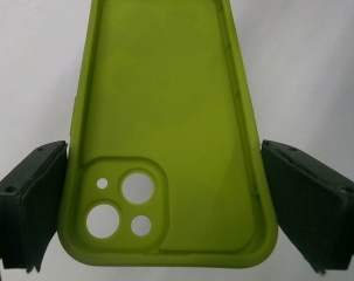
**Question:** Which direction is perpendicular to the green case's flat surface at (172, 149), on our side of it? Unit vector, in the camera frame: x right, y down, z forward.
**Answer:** (0.12, -0.43, -0.89)

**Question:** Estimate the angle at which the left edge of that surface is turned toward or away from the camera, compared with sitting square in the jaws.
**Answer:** Away from the camera by 1°.

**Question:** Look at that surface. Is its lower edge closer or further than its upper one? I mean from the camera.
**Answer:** Closer.

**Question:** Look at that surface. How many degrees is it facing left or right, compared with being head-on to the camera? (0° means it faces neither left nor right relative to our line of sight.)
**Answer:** Right by 7°.

